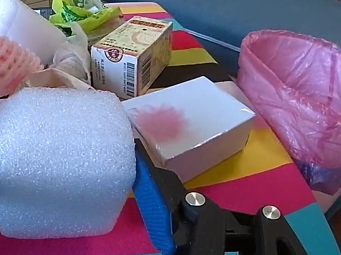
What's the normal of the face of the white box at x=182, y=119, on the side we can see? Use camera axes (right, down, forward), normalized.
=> [0.12, -0.74, -0.66]
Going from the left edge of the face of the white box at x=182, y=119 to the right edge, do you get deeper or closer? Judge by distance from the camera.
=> deeper
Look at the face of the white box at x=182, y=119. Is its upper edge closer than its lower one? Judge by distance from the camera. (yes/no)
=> no
